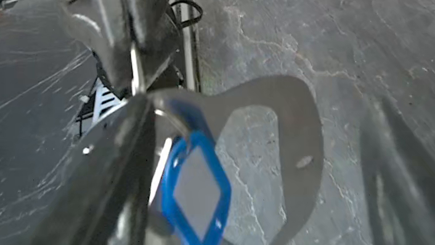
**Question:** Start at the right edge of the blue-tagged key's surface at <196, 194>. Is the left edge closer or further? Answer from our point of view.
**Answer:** Closer.

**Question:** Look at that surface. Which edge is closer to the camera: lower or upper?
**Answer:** The upper edge.

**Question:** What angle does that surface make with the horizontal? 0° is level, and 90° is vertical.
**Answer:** 71 degrees.

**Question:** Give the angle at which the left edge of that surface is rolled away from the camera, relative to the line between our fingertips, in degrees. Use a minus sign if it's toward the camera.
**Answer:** -45

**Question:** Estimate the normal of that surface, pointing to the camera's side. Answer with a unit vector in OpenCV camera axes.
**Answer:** [0.65, 0.26, -0.71]

